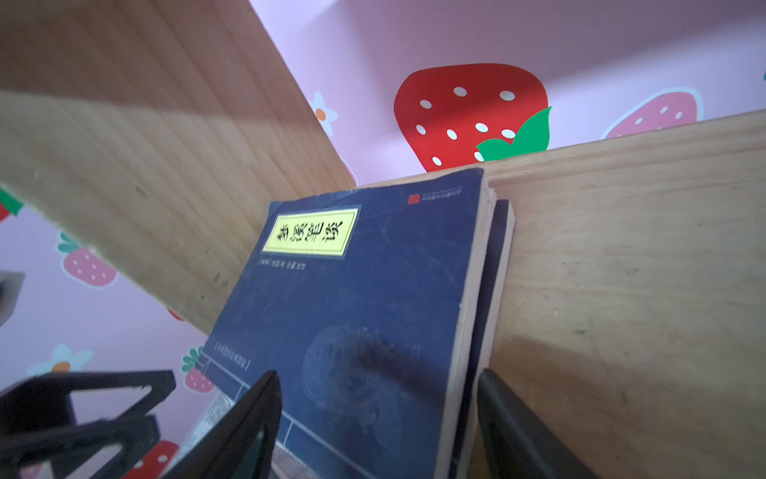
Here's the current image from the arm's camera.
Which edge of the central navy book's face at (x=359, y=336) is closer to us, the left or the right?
the right edge

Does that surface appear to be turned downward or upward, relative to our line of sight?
upward

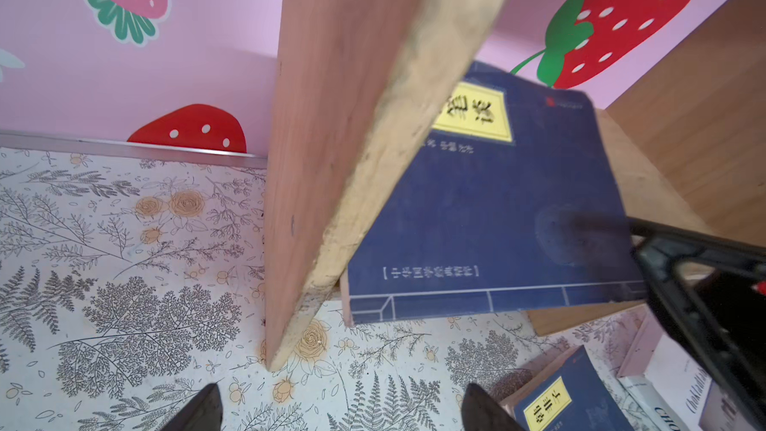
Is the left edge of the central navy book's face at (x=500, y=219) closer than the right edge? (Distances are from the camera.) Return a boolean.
true

